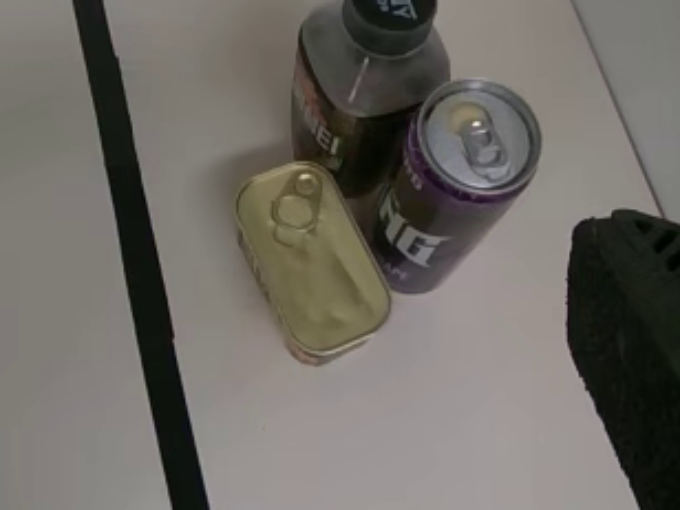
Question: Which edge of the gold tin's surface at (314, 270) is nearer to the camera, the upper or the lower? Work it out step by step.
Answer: Normal (right, down, forward): x=0.05, y=-0.26, z=-0.97
Result: lower

